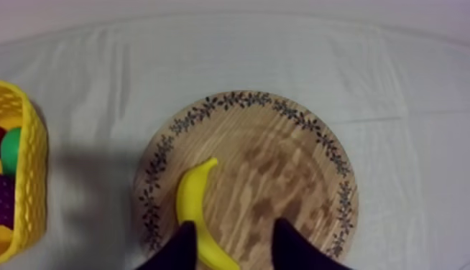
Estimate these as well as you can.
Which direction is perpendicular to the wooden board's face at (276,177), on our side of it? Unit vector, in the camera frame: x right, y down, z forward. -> [0.01, -0.23, -0.97]
